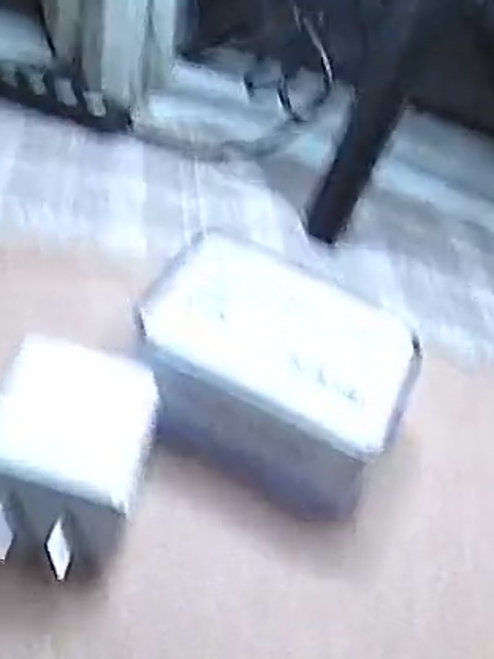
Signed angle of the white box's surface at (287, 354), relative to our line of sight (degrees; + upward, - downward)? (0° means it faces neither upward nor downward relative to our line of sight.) 55
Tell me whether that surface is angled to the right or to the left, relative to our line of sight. Right.
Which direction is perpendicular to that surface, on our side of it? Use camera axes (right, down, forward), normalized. [0.26, -0.80, -0.54]
